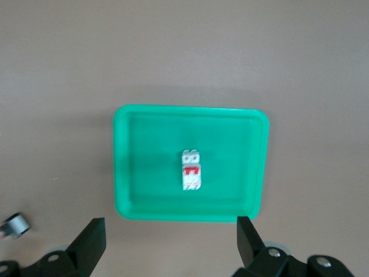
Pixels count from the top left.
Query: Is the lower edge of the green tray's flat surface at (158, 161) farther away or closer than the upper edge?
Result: Farther away.
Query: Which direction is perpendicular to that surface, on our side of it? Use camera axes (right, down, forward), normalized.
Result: x=0.00, y=0.19, z=-0.98
